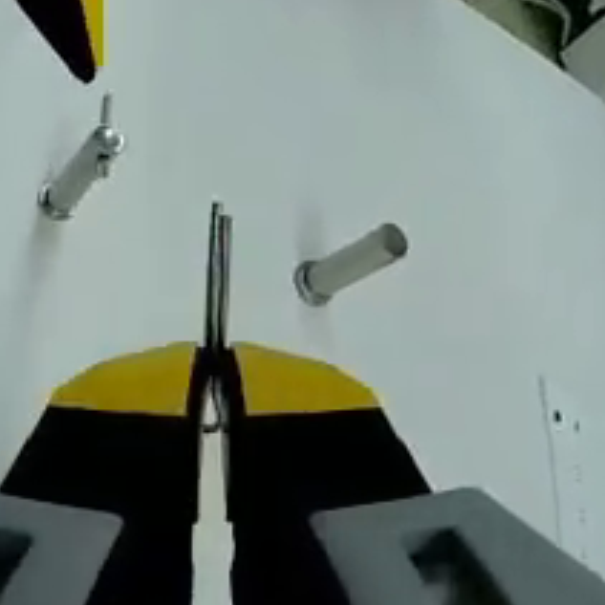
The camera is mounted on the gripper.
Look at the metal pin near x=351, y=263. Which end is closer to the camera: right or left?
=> right
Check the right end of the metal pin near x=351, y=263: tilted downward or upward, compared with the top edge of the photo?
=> up
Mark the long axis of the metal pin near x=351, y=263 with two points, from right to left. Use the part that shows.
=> x=403, y=233 and x=298, y=291
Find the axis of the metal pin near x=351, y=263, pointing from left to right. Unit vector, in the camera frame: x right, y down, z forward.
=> x=0.64, y=-0.31, z=-0.70
